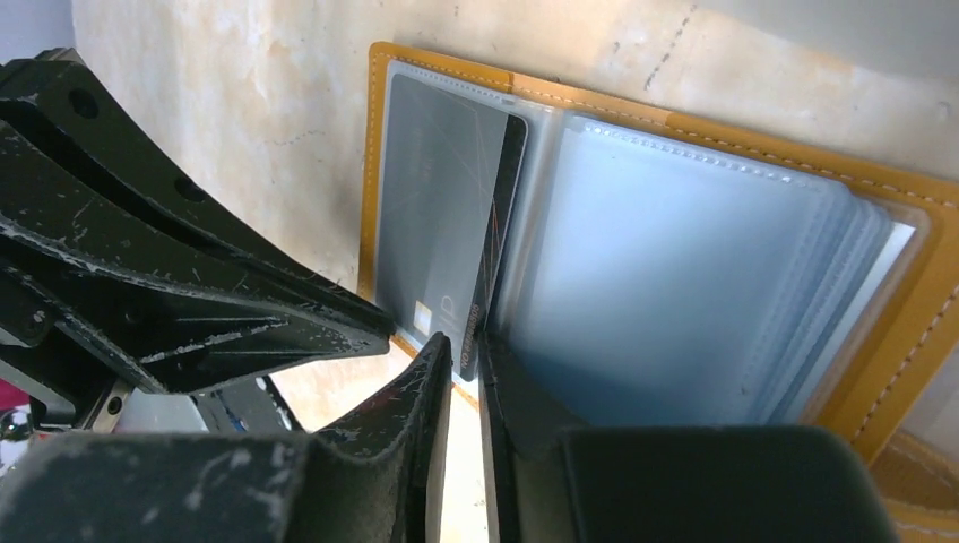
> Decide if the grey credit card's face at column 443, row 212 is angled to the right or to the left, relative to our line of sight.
Left.
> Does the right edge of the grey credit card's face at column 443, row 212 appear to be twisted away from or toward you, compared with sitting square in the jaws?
Toward.
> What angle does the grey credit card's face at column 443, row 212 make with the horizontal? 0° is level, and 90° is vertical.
2 degrees.
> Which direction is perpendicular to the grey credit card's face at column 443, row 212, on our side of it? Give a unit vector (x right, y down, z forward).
x=-0.71, y=0.15, z=-0.69
